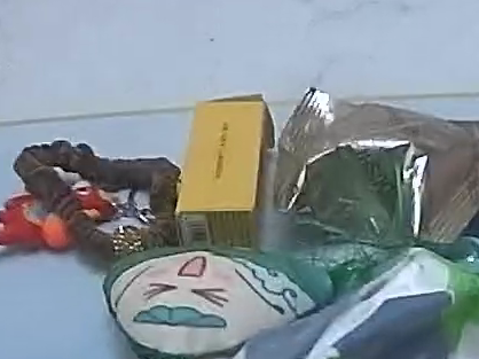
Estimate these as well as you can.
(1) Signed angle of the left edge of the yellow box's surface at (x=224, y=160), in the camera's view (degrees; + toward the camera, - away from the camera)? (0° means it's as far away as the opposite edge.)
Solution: -8
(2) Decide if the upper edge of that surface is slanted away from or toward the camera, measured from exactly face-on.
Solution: away
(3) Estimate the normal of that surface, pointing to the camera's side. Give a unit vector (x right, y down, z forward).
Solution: x=-0.08, y=-0.75, z=-0.66
